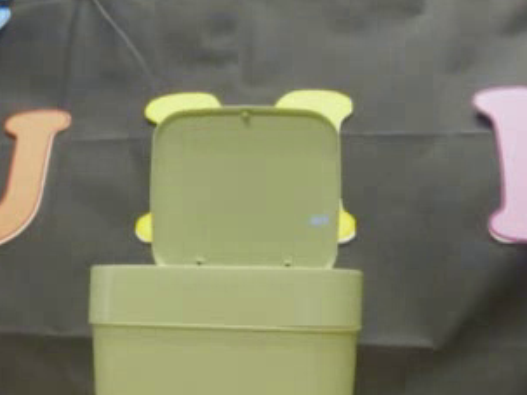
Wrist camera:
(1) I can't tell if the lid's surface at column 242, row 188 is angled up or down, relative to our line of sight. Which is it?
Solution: Up
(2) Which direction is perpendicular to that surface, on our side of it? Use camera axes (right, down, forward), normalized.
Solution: x=0.01, y=-0.16, z=-0.99
